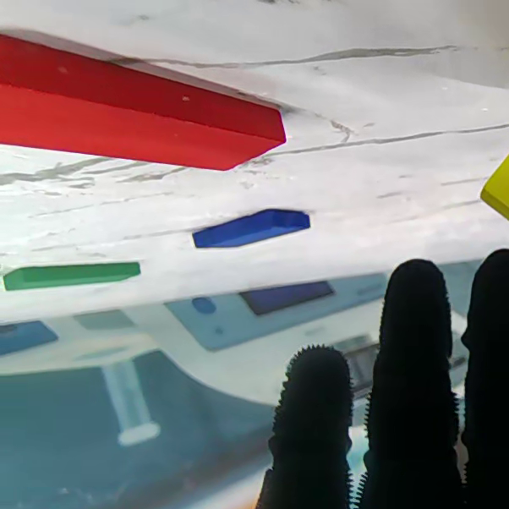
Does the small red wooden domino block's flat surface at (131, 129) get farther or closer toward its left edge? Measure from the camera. closer
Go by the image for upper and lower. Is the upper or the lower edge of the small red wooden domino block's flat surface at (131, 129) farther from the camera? the lower edge
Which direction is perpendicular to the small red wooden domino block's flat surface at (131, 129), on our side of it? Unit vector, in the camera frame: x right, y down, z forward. (0.19, 0.97, -0.16)
